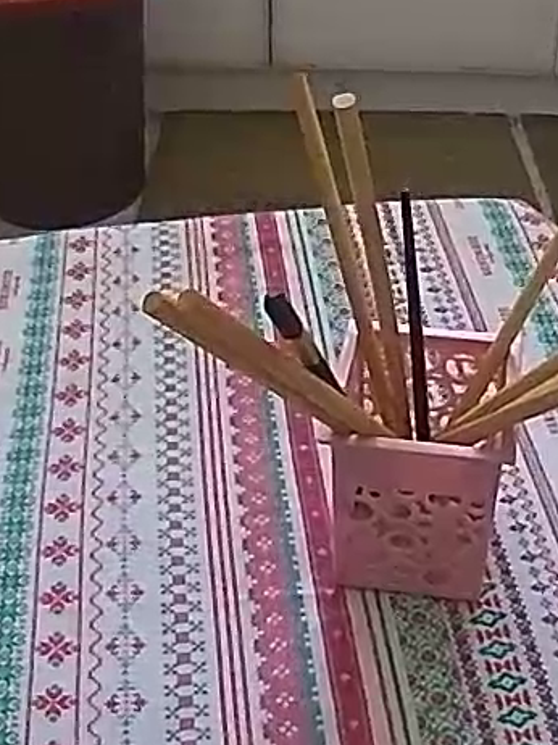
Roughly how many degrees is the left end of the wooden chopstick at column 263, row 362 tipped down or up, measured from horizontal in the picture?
33° up.
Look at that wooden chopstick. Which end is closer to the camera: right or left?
Left.
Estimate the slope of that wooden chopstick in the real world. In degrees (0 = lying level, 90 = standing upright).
51°.
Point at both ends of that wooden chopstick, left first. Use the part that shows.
column 150, row 287 and column 377, row 436
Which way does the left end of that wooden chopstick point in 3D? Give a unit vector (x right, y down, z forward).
(-0.55, -0.36, -0.76)
